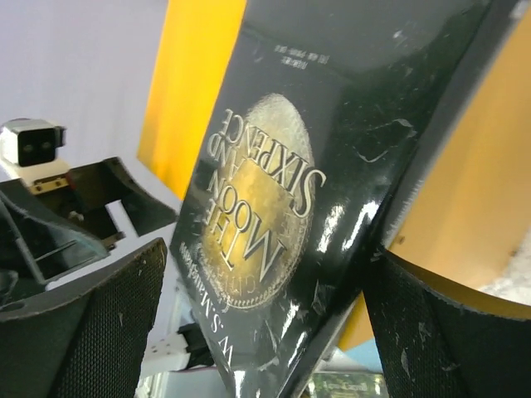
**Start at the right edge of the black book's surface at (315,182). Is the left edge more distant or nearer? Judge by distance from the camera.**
more distant

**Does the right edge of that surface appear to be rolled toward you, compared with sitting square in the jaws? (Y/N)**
Y

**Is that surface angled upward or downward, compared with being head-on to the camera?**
up

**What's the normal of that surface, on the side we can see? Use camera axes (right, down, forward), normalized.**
x=-0.74, y=-0.08, z=-0.67

